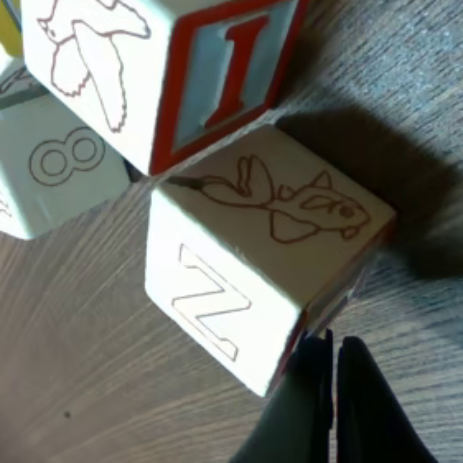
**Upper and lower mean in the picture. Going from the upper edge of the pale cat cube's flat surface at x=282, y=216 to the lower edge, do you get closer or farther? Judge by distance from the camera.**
closer

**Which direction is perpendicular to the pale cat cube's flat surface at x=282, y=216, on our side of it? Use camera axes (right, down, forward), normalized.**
[0.14, -0.64, -0.76]

